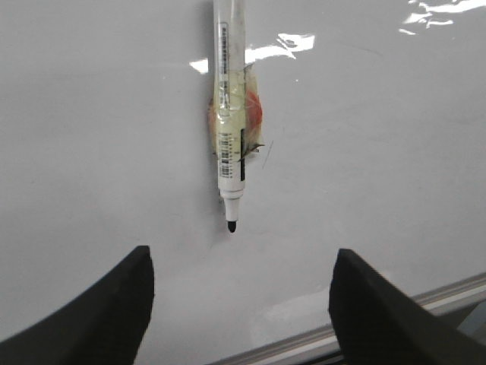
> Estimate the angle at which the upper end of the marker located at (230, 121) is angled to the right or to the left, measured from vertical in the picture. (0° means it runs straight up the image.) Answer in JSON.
{"direction": "none", "degrees": 0}
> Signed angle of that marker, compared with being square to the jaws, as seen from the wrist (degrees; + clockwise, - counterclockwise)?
-2
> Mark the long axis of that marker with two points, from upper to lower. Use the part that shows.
(229, 0) and (231, 232)
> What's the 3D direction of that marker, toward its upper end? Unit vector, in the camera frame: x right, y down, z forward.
x=0.00, y=-0.98, z=-0.20
